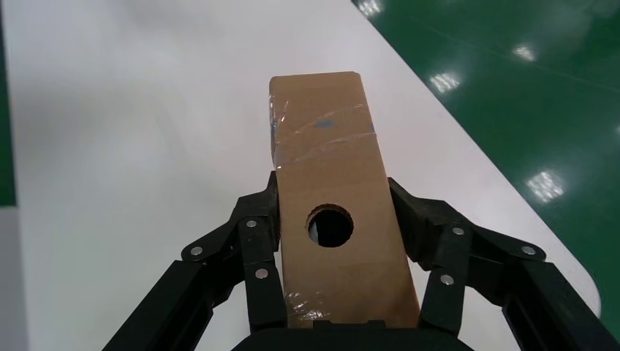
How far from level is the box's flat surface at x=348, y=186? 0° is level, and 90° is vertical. 2°.
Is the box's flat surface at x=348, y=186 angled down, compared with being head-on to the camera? No.
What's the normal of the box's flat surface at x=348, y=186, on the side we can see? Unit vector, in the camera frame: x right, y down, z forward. (0.00, -0.49, -0.87)
